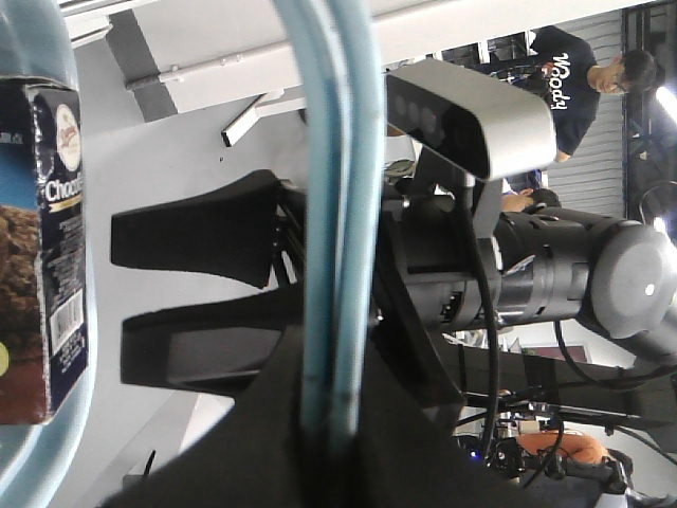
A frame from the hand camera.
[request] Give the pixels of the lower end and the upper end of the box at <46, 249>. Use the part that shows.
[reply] <51, 421> and <41, 80>
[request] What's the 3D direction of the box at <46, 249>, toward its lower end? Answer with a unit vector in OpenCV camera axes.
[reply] [-0.04, 0.98, 0.17]
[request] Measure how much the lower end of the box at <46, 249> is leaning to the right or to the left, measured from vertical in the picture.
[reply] 2° right
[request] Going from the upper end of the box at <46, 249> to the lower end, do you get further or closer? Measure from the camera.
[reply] Further
